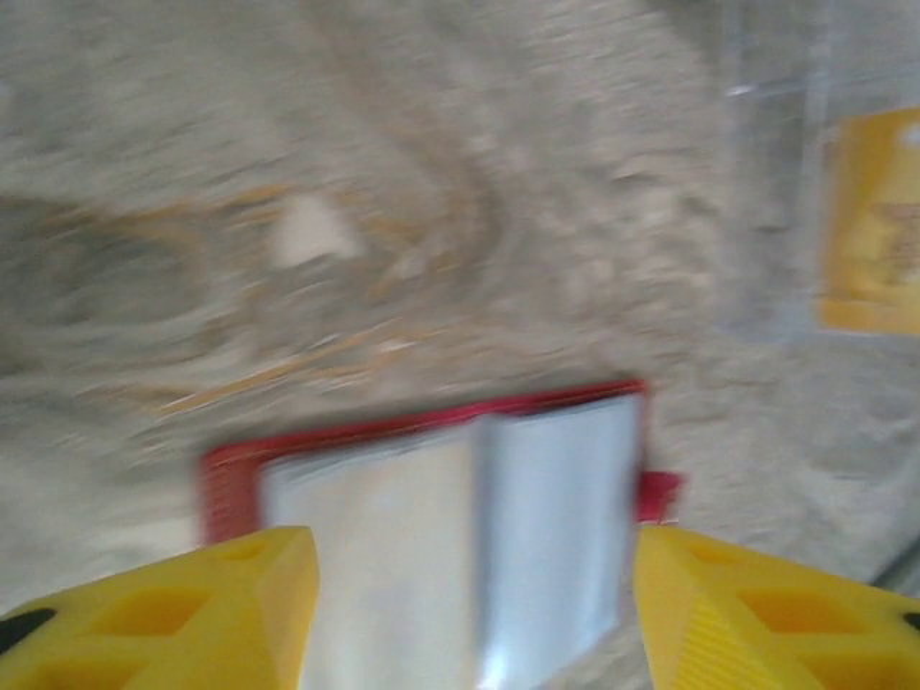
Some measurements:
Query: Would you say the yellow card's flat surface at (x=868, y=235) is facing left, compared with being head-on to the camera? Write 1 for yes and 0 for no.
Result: 1
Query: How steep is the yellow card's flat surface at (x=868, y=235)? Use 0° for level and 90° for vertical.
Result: 84°
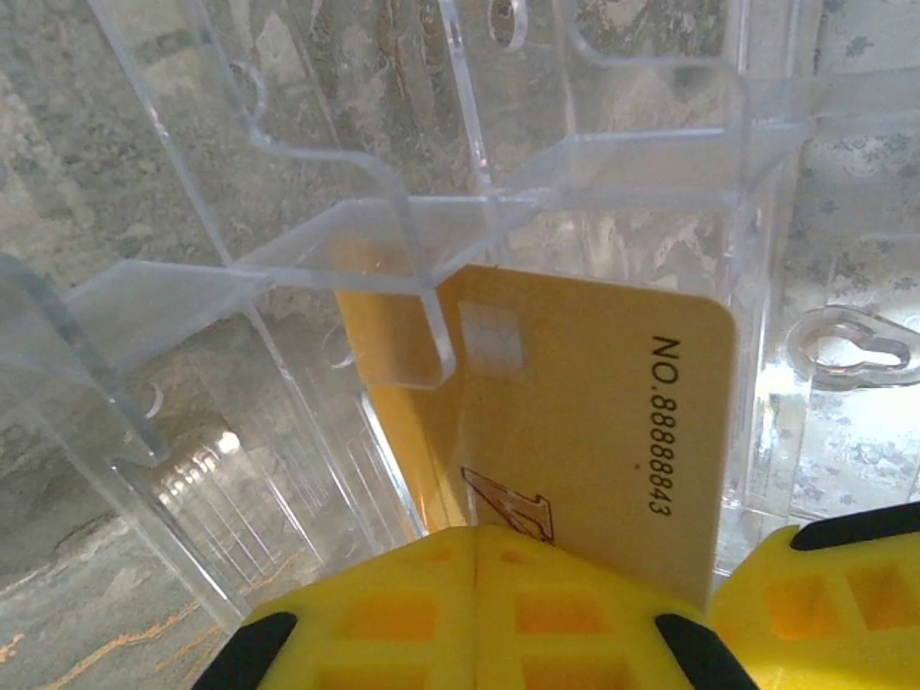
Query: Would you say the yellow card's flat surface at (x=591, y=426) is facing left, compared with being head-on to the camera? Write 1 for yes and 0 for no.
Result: 1
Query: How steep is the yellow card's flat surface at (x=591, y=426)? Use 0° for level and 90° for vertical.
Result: 86°
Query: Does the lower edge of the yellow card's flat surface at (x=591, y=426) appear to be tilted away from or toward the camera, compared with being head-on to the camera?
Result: away
